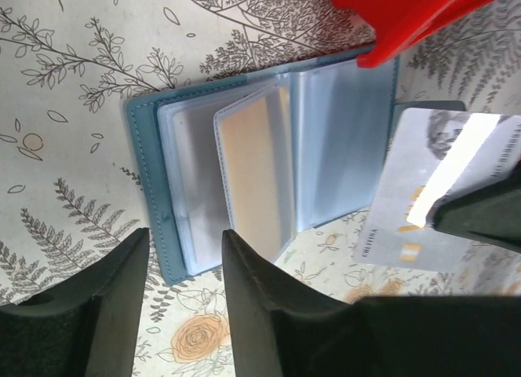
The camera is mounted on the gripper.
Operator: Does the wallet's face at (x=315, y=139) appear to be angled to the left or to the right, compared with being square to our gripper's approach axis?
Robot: right
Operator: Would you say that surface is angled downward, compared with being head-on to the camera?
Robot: yes
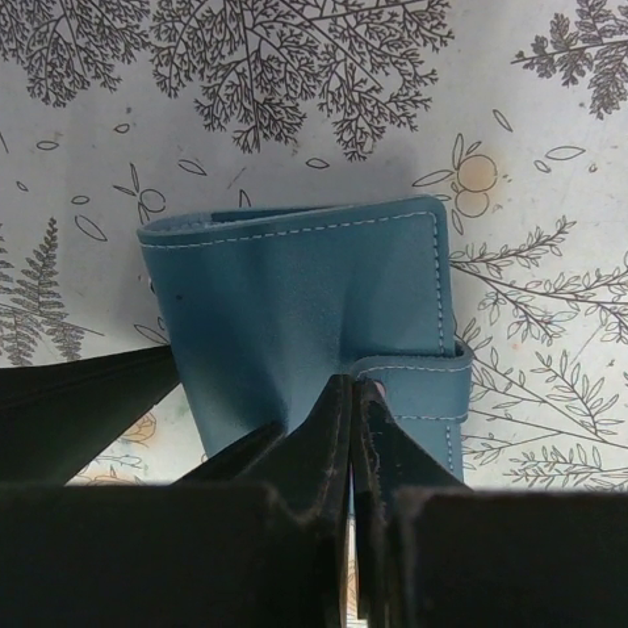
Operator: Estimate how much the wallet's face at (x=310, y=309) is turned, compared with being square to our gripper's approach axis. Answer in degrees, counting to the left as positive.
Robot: 1
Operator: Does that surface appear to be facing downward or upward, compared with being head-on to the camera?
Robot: down
